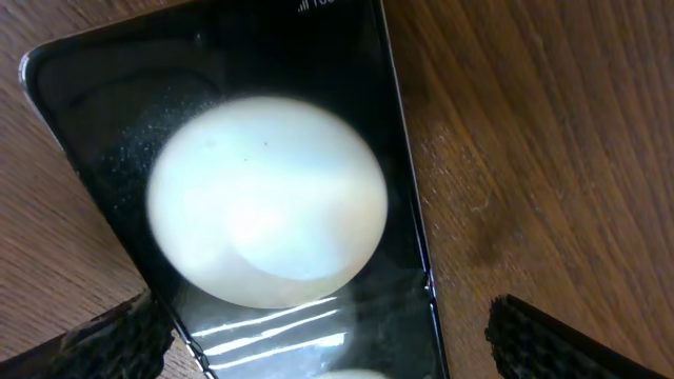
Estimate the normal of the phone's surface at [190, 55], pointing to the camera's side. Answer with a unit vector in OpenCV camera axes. [0.11, 0.34, -0.93]
